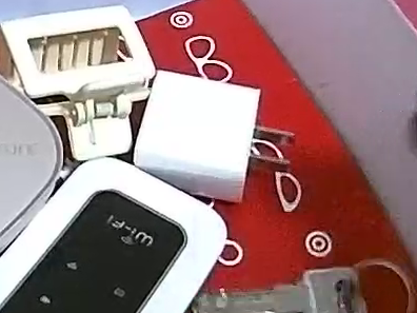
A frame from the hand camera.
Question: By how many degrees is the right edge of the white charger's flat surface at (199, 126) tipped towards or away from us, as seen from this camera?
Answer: 8° away from us

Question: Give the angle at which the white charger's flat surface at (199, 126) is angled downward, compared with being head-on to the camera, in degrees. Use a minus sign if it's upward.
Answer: -37

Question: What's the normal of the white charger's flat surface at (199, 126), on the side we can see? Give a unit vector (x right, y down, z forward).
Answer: [0.12, -0.56, -0.82]

